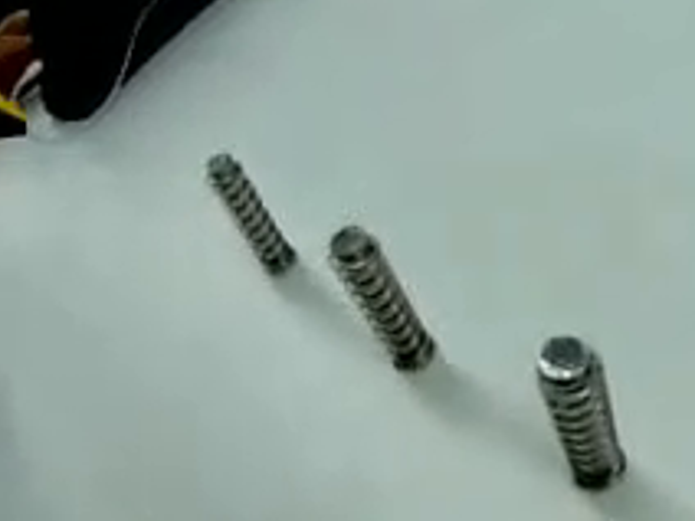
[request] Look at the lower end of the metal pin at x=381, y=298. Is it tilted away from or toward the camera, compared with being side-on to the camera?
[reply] away
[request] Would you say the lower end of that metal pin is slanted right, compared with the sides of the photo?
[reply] yes
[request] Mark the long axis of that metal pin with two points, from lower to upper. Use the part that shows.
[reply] x=425, y=366 and x=340, y=230
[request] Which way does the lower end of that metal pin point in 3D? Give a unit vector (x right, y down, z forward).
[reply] x=0.42, y=0.67, z=0.61
